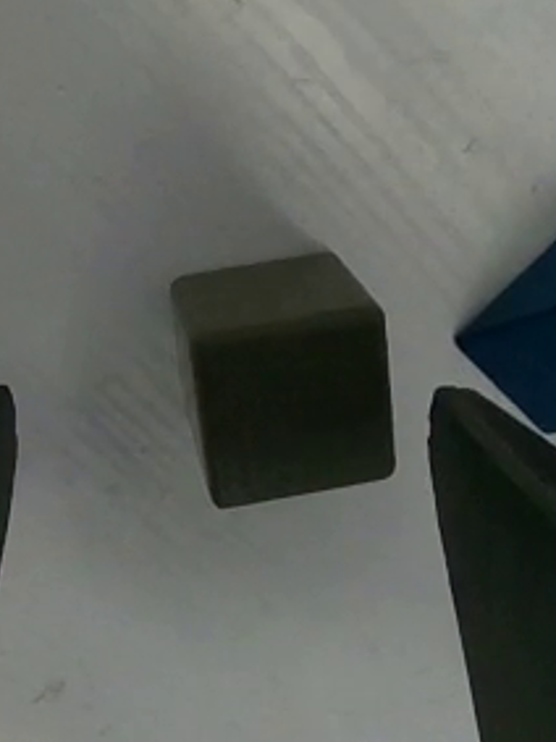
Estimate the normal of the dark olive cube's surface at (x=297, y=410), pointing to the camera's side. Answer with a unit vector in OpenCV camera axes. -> [0.19, 0.37, -0.91]
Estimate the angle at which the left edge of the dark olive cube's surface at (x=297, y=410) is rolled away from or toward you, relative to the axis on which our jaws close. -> Toward by 9°.
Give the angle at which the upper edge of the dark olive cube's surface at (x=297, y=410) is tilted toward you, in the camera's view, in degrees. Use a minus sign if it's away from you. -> 24
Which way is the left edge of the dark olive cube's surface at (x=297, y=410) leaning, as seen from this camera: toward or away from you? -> Toward.
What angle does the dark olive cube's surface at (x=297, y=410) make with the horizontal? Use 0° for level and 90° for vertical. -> 1°.
